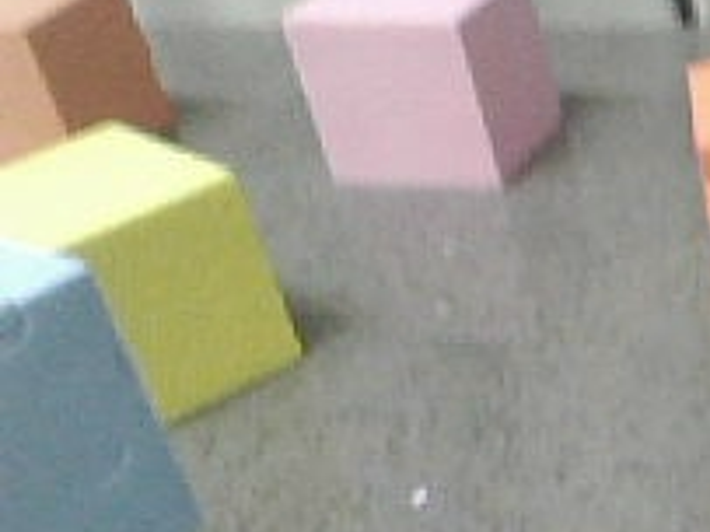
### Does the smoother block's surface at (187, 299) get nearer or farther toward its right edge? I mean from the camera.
Farther.

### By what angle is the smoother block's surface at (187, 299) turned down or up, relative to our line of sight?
Down by 15°.

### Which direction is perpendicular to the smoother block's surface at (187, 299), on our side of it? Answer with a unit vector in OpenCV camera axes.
(0.54, 0.22, -0.81)

